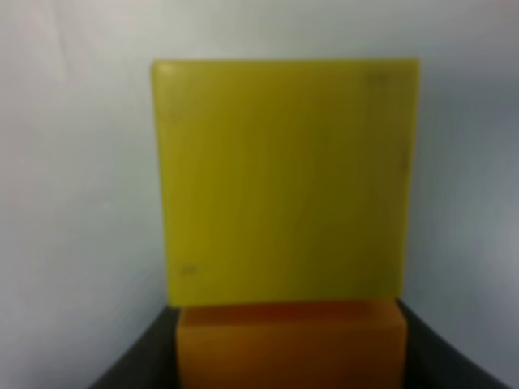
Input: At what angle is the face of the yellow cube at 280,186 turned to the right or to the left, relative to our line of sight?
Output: right by 9 degrees
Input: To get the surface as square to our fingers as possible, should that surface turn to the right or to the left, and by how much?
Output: turn it left by 4 degrees
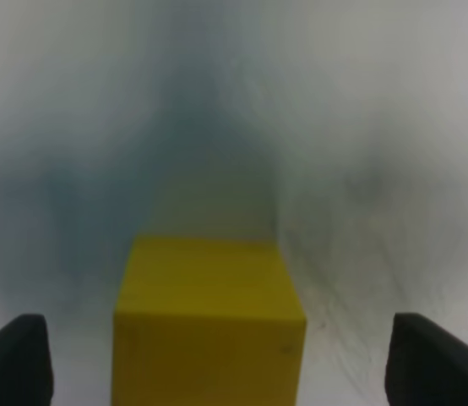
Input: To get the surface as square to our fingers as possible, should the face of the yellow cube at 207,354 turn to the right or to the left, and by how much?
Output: turn it left by 1 degree
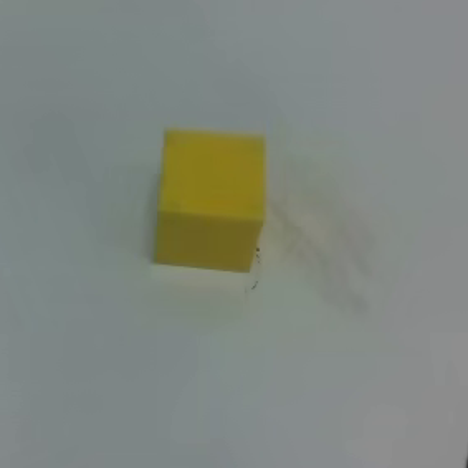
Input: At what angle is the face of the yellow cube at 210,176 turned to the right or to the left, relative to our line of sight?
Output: right by 6 degrees
